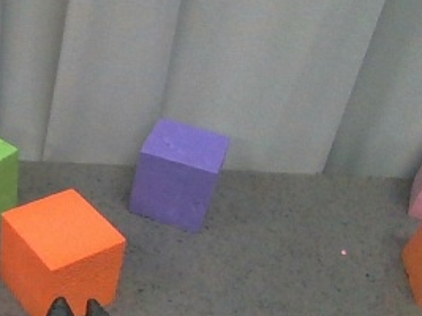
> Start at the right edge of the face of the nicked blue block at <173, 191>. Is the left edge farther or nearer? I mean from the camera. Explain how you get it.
Normal (right, down, forward): (-0.22, 0.51, -0.83)
Result: Farther
